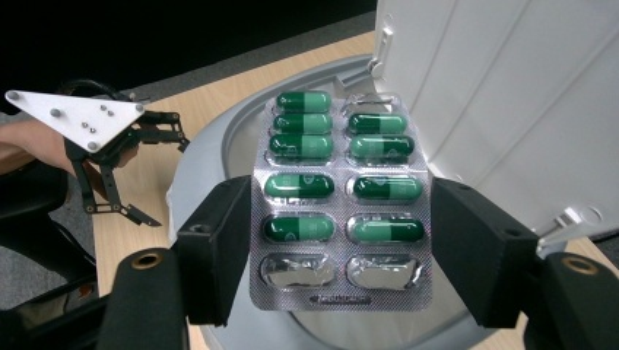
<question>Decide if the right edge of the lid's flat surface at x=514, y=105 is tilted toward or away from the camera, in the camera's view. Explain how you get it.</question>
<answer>Normal (right, down, forward): x=-0.90, y=0.36, z=-0.25
Result: toward</answer>
